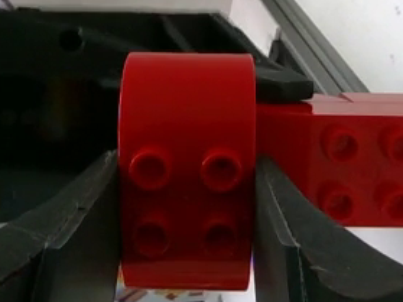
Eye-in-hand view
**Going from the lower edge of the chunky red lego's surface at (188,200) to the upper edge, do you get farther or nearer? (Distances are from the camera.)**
nearer

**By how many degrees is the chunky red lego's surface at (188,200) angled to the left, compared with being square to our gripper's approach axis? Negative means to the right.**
0

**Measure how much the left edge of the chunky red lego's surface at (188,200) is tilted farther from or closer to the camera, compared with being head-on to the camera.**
farther by 3°

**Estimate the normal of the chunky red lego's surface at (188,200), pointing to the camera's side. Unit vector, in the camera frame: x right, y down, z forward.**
(-0.02, 0.25, -0.97)

